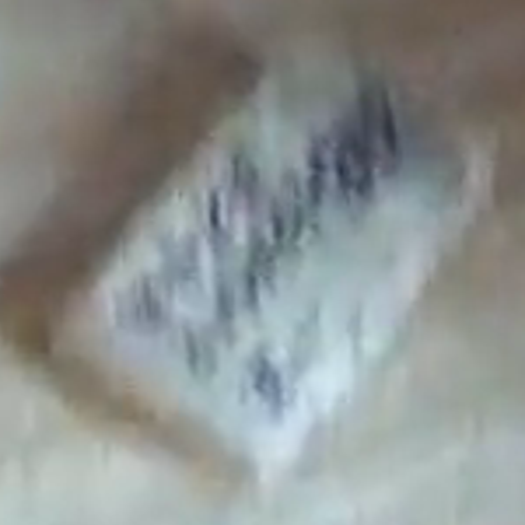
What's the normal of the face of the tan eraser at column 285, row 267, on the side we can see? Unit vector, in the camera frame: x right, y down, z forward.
(0.17, -0.31, -0.93)
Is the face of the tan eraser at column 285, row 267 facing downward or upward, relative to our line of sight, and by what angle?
18° up
